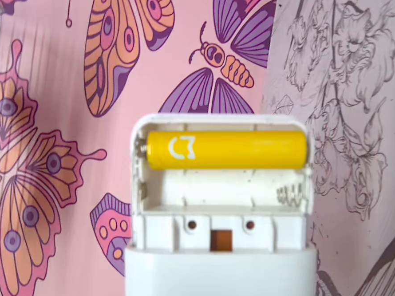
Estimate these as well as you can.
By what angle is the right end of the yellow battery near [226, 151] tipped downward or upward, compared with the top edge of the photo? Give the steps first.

Ends: right [307, 152]; left [146, 149]
Result: Downward by 1°.

